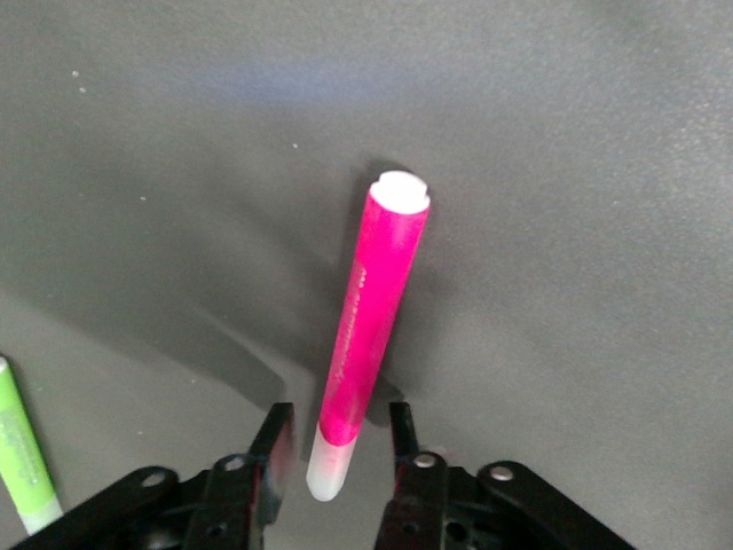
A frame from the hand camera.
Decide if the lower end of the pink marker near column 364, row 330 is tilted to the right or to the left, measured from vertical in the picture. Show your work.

Ends: lower column 318, row 499; upper column 407, row 172
Result: Left

